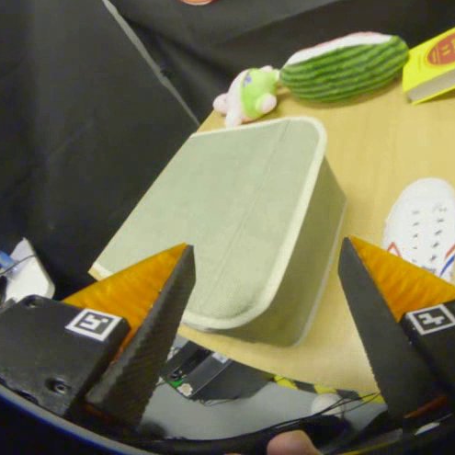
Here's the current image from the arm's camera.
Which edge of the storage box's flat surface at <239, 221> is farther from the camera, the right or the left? The left edge.
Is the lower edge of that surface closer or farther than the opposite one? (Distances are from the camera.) Closer.
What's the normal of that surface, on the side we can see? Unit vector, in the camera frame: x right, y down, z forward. [-0.51, -0.48, -0.72]
